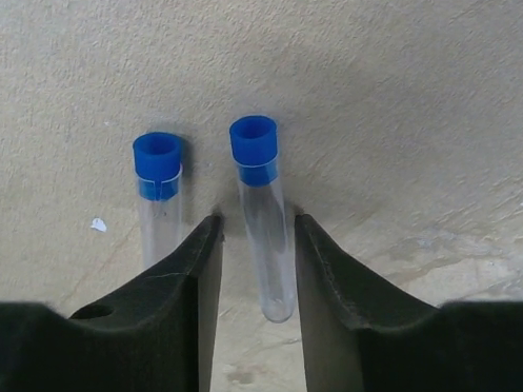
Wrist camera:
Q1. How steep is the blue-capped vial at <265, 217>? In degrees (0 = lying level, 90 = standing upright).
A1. 6 degrees

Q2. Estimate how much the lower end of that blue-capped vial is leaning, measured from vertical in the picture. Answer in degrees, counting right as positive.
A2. 9

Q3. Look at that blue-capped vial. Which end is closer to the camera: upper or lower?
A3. The upper end

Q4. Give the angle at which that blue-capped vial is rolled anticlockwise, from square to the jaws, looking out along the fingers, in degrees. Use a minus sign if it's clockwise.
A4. 6

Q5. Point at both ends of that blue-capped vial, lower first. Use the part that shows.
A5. <282, 321> and <249, 116>

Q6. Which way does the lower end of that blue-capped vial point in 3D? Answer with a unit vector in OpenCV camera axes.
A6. [0.11, 0.69, 0.72]

